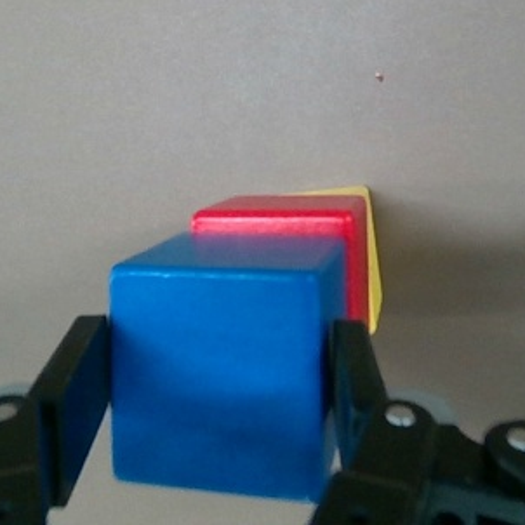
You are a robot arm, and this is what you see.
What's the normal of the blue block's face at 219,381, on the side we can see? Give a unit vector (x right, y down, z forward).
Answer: (-0.22, 0.17, -0.96)
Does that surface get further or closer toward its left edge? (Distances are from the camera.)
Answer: further
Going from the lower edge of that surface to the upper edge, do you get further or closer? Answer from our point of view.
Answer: closer
